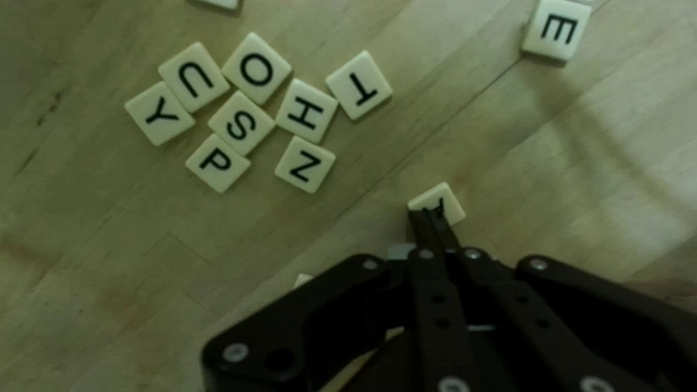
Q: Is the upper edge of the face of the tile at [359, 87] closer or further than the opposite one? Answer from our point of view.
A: Closer
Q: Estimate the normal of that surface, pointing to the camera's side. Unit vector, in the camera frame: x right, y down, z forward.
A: (0.01, 0.40, -0.92)
